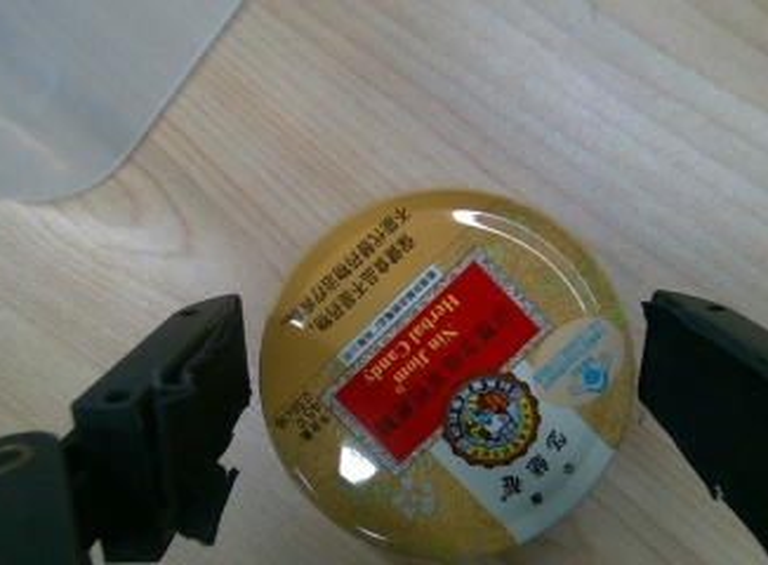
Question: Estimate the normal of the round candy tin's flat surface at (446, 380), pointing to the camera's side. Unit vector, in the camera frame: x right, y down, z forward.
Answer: (-0.05, 0.04, -1.00)

